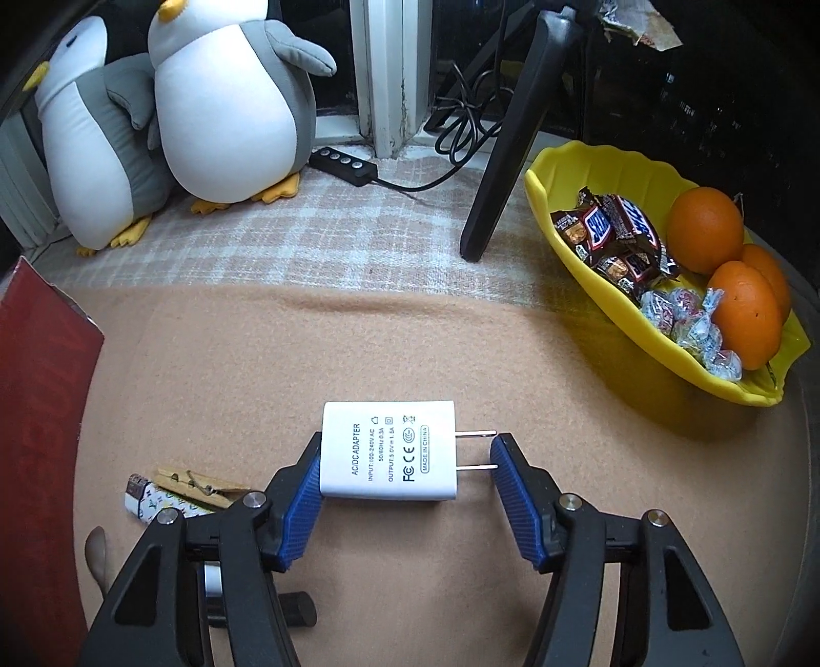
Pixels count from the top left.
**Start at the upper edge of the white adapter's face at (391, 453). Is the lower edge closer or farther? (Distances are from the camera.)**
closer

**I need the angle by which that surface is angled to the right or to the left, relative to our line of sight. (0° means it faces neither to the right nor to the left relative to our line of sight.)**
6° left

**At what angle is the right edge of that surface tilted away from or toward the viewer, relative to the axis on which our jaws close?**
2° toward

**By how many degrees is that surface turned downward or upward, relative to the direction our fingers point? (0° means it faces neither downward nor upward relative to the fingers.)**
42° up

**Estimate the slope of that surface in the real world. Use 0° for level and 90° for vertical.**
3°

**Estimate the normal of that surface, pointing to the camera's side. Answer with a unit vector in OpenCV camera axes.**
x=-0.04, y=-0.52, z=-0.85

